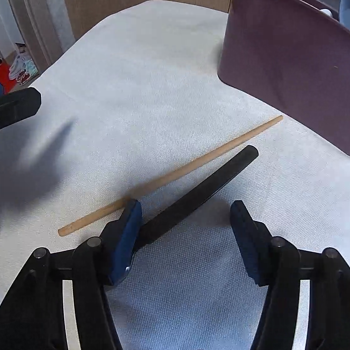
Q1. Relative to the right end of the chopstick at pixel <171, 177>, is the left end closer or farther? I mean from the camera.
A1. closer

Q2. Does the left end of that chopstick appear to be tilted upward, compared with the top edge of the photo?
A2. no

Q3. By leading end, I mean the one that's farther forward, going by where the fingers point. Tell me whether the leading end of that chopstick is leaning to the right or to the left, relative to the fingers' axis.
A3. to the right

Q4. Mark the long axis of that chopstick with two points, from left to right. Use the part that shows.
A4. <58, 233> and <282, 116>

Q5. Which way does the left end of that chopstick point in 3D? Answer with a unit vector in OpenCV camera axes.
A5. x=-0.87, y=0.46, z=-0.18

